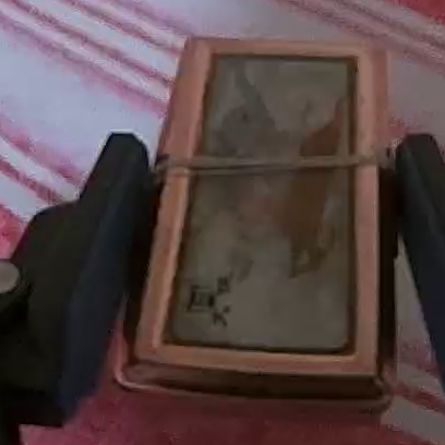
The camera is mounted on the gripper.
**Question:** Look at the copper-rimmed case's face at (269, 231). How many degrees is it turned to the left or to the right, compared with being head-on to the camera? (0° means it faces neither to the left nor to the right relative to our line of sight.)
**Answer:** to the left by 2°

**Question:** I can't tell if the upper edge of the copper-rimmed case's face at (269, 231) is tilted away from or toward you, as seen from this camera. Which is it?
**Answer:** away from me

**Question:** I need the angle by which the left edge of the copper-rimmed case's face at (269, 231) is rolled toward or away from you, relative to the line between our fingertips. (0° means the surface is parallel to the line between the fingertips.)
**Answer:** away from me by 2°

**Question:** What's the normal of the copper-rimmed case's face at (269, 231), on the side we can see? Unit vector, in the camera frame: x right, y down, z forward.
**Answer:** x=-0.08, y=-0.52, z=-0.85

